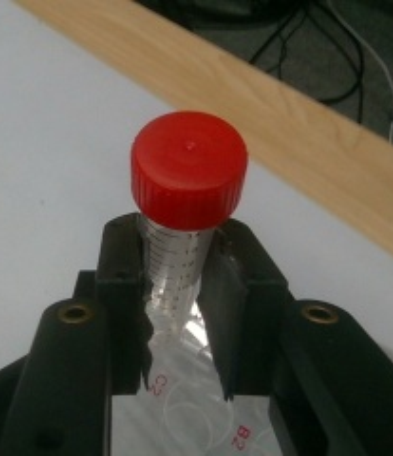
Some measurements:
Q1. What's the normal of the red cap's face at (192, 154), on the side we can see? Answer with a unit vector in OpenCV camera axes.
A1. (0.09, -0.51, -0.85)

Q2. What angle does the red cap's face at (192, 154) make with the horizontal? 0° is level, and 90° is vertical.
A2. 3 degrees.

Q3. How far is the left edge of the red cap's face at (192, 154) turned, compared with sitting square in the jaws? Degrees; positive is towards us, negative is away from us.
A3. -3

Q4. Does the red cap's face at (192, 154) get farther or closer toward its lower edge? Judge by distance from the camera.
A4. Closer.

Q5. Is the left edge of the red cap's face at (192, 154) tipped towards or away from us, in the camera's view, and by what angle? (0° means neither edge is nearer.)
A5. Towards us by 5 degrees.

